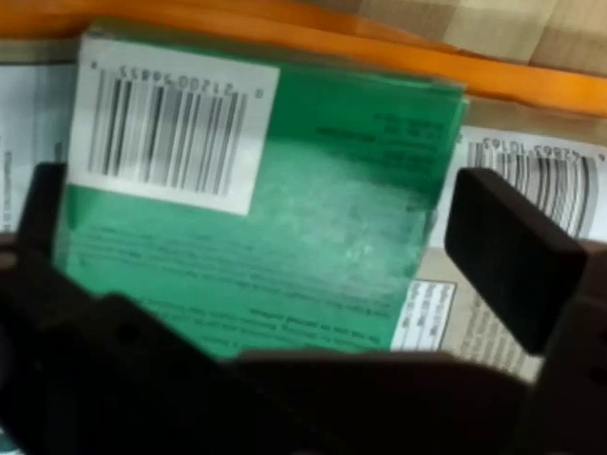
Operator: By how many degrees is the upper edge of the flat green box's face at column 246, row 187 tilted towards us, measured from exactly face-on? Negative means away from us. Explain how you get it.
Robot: Normal (right, down, forward): (0.13, 0.42, -0.90)
Result: 22
